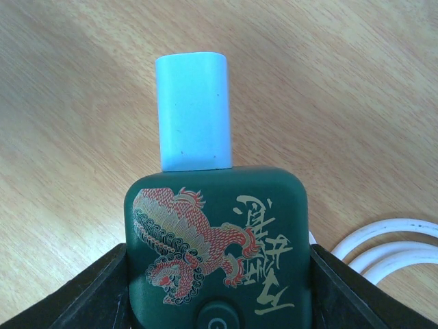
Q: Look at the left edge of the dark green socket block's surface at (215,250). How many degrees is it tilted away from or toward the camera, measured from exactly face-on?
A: 4 deg away
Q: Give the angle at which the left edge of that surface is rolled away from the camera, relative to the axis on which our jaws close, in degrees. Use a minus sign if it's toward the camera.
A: 3
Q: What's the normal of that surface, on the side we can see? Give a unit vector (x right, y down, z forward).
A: (-0.06, 0.02, -1.00)
